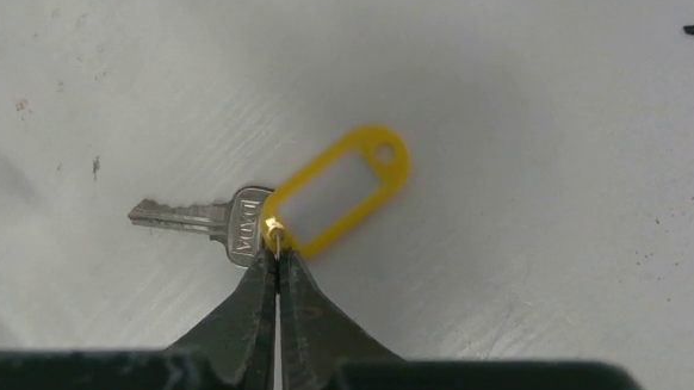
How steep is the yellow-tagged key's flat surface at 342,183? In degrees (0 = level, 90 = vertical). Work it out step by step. Normal (right, down, forward): x=-0.07, y=-0.01, z=-1.00
Up: x=-0.08, y=-0.02, z=-1.00
Result: 1°
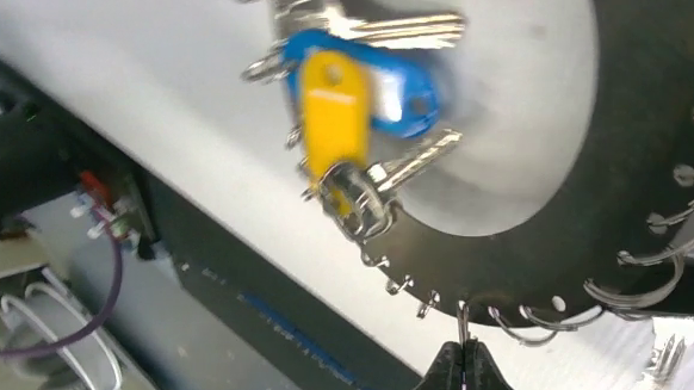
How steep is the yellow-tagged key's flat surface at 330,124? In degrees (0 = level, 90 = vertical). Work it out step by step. Normal (right, down, forward): x=-0.52, y=0.38, z=-0.77
Up: x=-0.71, y=0.44, z=-0.55
Result: 17°
